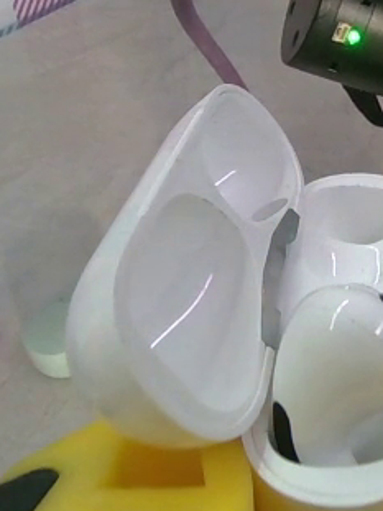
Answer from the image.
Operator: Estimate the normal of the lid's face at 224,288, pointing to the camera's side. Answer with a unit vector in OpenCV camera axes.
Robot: [0.65, -0.48, -0.60]
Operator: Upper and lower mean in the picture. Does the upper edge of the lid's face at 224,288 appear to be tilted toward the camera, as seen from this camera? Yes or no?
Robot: no
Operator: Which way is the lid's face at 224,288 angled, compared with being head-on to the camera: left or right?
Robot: right
